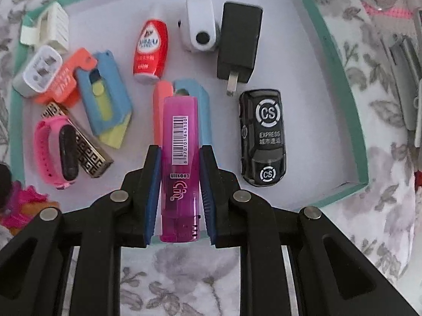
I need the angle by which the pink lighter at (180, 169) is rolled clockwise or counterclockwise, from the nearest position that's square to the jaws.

0 degrees.

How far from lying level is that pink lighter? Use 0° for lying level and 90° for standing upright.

4 degrees.

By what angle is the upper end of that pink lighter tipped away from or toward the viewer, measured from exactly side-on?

Away by 2 degrees.

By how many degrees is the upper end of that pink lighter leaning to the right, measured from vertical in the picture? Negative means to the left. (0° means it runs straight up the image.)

0

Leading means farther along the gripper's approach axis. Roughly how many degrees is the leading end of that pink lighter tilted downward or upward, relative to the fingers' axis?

Up by 54 degrees.

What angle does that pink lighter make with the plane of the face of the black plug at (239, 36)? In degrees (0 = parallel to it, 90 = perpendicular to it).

11 degrees.

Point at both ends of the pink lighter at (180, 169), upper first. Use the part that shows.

(180, 95) and (180, 242)

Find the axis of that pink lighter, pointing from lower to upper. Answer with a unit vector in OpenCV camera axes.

[-0.03, -1.00, 0.08]

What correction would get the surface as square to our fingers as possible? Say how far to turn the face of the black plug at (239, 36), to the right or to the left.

Turn it right by 9 degrees.

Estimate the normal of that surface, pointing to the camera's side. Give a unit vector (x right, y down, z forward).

[0.01, 0.10, -0.99]

